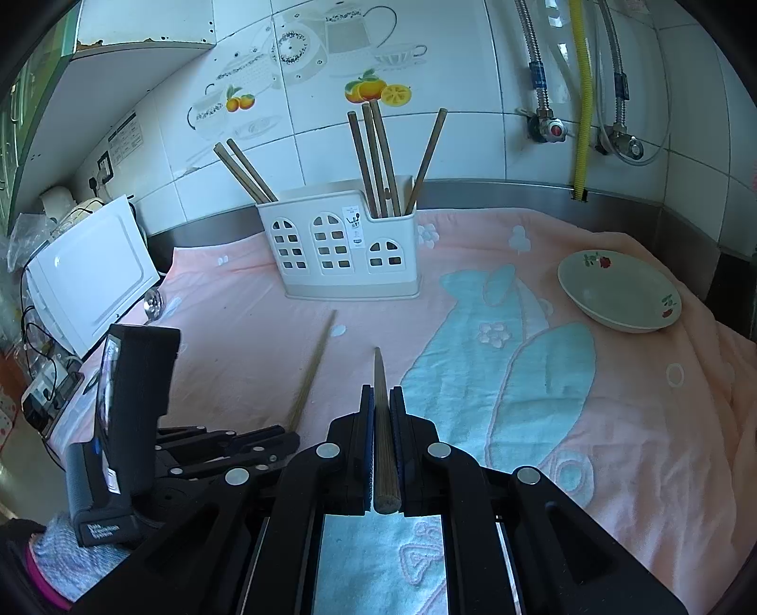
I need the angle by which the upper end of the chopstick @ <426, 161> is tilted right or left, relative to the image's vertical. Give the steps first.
Ends: upper <444, 108>; lower <407, 215>
Result: Right by 19 deg

